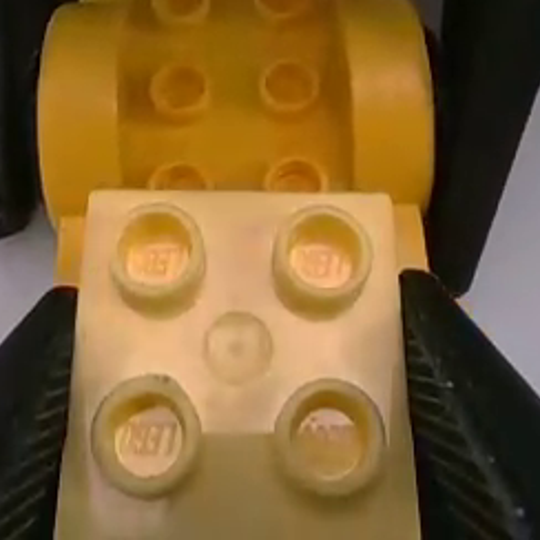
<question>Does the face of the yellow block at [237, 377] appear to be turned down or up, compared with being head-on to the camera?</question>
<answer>up</answer>
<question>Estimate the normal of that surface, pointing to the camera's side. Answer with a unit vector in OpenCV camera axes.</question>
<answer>(0.01, -0.28, -0.96)</answer>
